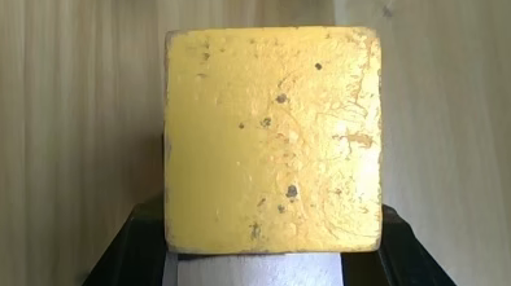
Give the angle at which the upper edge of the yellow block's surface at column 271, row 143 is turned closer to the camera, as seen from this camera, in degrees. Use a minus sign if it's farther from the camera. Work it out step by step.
Normal (right, down, forward): [0.03, -0.11, -0.99]
Result: -6
